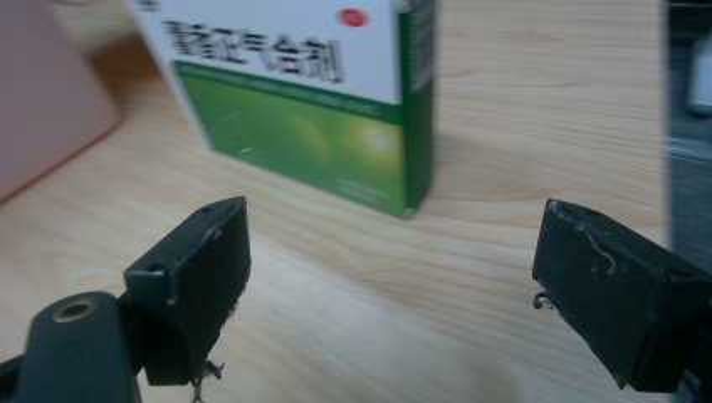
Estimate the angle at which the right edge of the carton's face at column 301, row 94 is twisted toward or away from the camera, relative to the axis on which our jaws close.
32 deg toward
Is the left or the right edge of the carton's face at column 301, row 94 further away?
left
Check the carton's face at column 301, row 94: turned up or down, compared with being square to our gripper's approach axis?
down
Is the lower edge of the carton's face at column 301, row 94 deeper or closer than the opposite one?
deeper
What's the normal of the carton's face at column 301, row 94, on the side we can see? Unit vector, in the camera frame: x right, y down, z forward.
x=-0.53, y=0.64, z=-0.56
